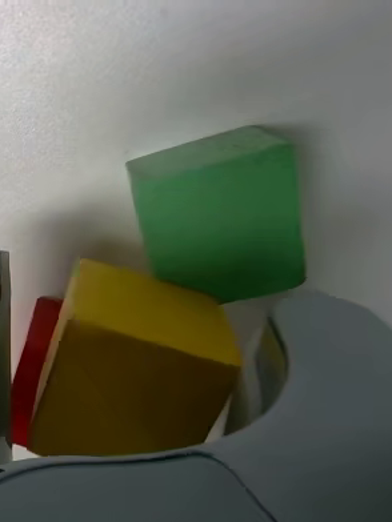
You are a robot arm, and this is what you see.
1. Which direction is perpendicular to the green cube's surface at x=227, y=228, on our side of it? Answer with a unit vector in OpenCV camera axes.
(0.16, 0.33, -0.93)
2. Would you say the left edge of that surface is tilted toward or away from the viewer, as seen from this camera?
toward
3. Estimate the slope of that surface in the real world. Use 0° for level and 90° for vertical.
2 deg
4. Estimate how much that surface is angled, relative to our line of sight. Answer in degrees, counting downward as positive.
16
